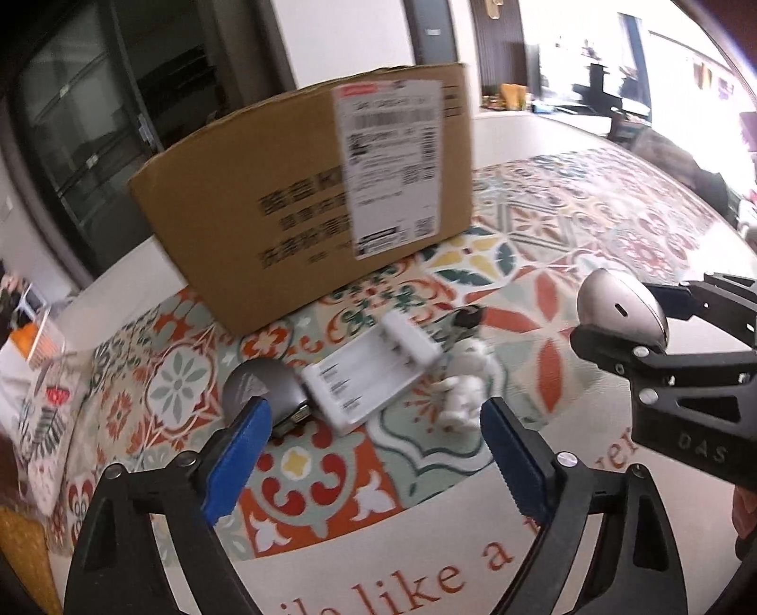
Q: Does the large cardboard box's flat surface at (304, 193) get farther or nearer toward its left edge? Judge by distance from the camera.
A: nearer
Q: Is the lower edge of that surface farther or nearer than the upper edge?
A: farther
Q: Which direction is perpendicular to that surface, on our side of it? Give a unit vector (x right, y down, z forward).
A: x=0.45, y=0.62, z=-0.65
